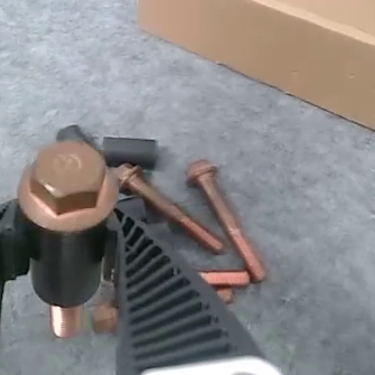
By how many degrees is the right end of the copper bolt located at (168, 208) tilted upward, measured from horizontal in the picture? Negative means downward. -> -38
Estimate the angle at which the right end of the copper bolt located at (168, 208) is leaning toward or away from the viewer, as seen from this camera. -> Toward by 7°.
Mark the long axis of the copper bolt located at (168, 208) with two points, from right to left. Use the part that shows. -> (221, 250) and (117, 168)
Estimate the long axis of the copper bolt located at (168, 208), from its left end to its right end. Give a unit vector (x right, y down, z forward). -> (0.79, 0.60, -0.12)
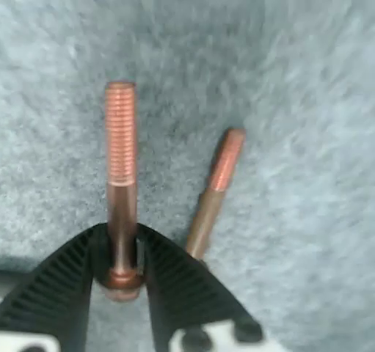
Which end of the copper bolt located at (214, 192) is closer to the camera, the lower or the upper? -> Upper.
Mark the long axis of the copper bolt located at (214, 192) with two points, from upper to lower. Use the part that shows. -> (238, 128) and (191, 256)
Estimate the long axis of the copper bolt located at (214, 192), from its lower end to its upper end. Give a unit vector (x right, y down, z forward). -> (0.31, -0.92, -0.22)
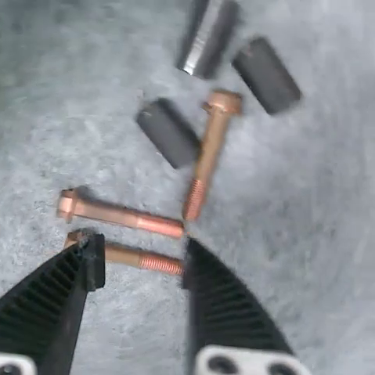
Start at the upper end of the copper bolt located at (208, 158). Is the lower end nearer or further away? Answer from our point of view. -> Further away.
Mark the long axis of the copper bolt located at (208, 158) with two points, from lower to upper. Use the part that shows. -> (191, 221) and (226, 91)
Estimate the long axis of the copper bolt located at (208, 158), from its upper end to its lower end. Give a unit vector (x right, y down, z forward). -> (-0.21, 0.86, 0.47)
